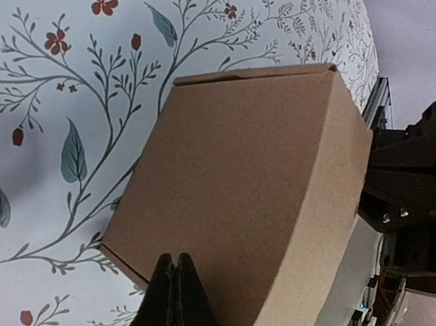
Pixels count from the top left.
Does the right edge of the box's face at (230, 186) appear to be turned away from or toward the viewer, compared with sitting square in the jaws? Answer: Toward the viewer
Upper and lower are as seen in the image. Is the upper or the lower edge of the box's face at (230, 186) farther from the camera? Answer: The upper edge
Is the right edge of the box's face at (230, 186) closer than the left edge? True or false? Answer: True
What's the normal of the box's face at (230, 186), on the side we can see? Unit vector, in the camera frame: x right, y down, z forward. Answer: (-0.59, -0.37, -0.71)
